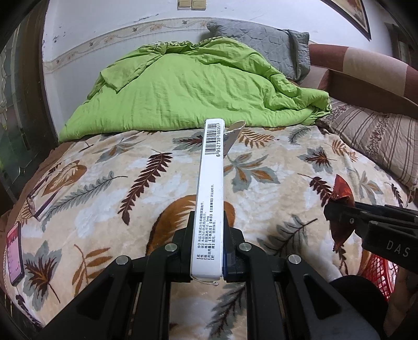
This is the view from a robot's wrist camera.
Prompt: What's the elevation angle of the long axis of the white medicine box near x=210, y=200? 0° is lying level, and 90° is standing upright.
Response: 20 degrees

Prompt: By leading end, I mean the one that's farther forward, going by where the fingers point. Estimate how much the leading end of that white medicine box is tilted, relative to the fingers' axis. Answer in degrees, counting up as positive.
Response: 40

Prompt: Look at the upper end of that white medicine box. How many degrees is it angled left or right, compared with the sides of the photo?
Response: right by 4 degrees

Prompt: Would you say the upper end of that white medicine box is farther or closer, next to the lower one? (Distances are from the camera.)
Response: farther

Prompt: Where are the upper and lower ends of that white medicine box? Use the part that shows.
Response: x=215, y=118 and x=204, y=281

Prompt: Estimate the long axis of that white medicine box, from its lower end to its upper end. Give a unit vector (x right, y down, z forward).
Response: (0.06, -0.81, 0.59)

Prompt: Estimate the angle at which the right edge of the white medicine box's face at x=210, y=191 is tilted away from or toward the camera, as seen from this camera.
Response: toward by 5 degrees

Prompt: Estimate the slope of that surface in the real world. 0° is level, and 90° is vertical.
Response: 19 degrees

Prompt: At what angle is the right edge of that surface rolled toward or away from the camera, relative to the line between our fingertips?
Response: toward by 6 degrees

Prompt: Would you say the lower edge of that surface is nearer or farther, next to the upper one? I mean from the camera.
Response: nearer

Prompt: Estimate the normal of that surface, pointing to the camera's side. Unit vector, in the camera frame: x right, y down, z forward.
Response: (-0.08, -0.60, -0.79)

